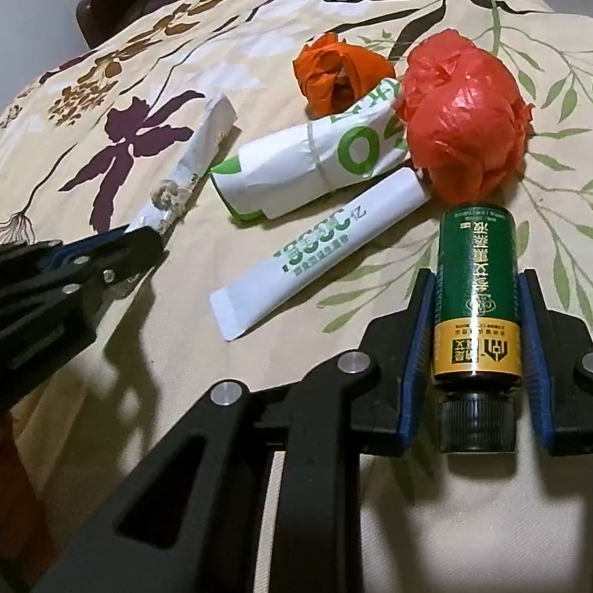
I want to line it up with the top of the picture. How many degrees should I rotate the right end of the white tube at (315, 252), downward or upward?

Turn it downward by 35°.

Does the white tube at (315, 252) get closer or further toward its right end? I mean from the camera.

Closer.

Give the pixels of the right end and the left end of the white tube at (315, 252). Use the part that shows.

(420, 180) and (213, 324)

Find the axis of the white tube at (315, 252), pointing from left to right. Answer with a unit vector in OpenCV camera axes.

[0.80, -0.55, -0.24]

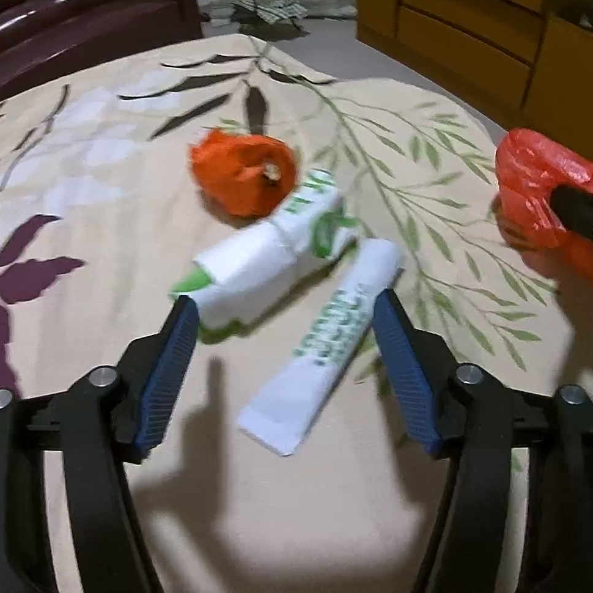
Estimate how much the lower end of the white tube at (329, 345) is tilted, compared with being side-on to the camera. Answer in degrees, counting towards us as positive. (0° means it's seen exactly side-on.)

14

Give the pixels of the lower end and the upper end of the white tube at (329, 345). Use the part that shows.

(264, 446) and (388, 240)

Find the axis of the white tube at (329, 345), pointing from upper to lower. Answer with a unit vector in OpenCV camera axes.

[-0.52, 0.80, -0.29]

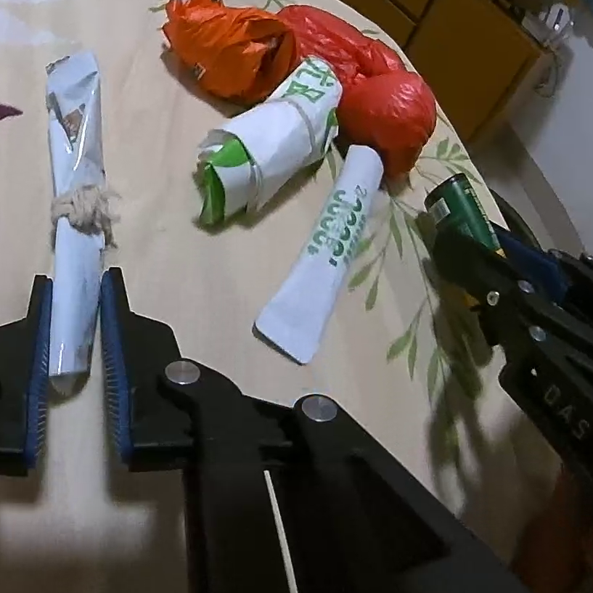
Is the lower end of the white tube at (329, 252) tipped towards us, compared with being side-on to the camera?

Yes.

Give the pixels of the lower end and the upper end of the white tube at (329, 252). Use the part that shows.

(280, 352) and (368, 147)

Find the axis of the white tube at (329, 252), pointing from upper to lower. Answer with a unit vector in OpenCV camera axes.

[-0.40, 0.80, -0.45]

